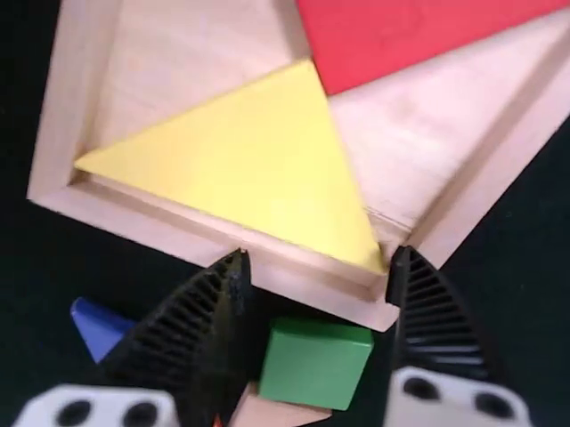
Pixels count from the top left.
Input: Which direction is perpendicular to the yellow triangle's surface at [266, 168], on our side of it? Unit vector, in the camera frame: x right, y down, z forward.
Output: [0.00, 0.48, -0.88]
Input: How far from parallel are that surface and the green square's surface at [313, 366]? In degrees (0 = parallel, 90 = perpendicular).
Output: 1°
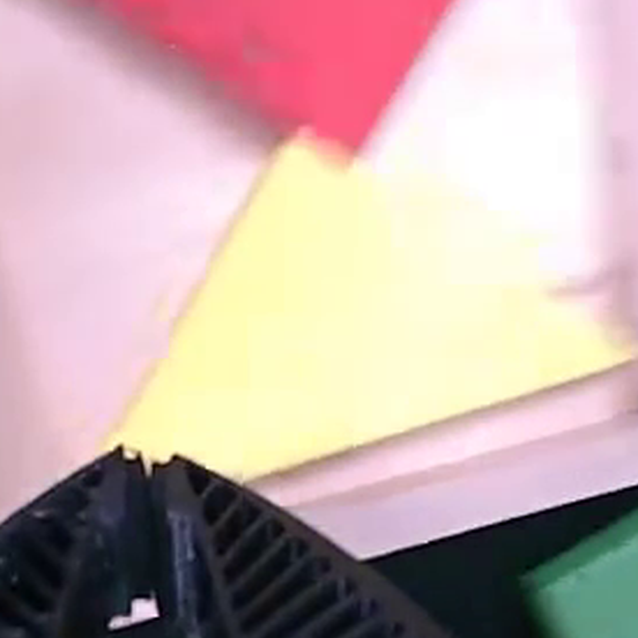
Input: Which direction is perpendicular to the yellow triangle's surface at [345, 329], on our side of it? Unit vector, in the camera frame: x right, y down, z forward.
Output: [0.25, 0.12, -0.96]
